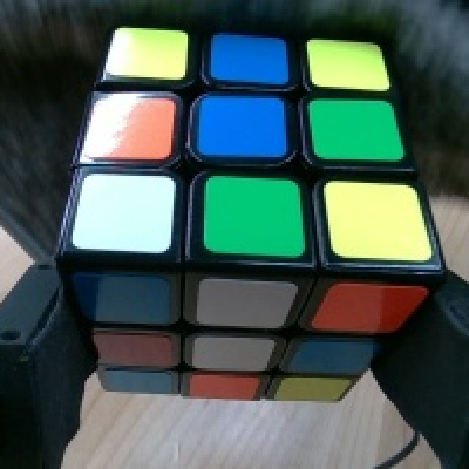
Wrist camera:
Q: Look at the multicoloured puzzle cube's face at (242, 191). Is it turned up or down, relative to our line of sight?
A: Up.
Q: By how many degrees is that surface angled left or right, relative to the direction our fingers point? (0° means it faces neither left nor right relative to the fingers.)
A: 1 degree left.
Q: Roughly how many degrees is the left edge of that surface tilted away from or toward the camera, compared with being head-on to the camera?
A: 7 degrees toward the camera.
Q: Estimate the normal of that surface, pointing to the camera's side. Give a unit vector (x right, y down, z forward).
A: [0.09, -0.48, -0.87]
